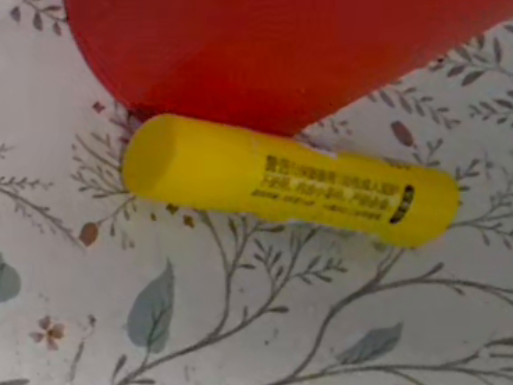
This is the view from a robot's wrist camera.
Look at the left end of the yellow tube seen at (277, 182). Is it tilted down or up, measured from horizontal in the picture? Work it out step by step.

Ends: left (126, 152); right (454, 217)
Result: Up

